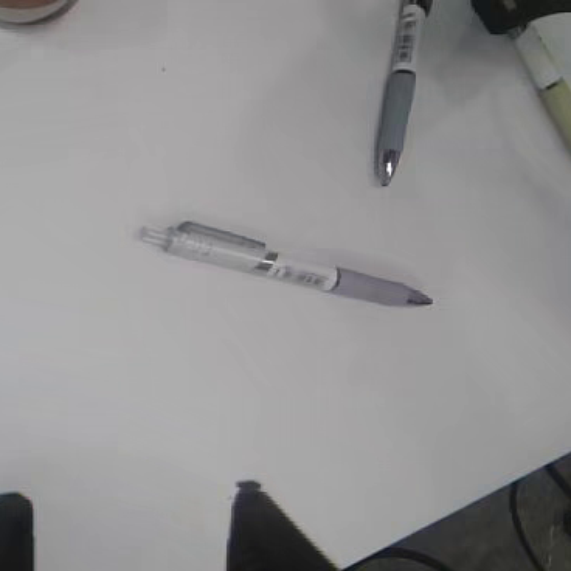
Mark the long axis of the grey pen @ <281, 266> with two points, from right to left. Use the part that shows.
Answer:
<431, 305> and <141, 229>
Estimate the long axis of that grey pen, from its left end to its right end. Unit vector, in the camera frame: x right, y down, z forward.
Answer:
(0.84, 0.23, 0.49)
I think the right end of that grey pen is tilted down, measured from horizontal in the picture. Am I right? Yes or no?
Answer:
yes
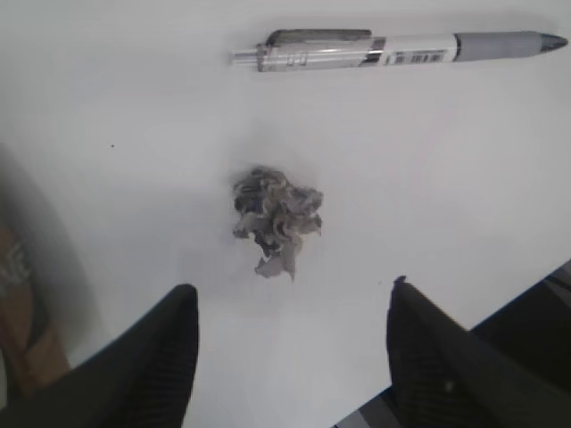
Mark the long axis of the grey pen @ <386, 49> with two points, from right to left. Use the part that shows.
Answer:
<566, 46> and <232, 52>
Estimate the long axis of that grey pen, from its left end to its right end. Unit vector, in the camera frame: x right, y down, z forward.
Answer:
(0.98, -0.08, 0.16)
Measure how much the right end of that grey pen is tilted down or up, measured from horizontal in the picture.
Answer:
1° up
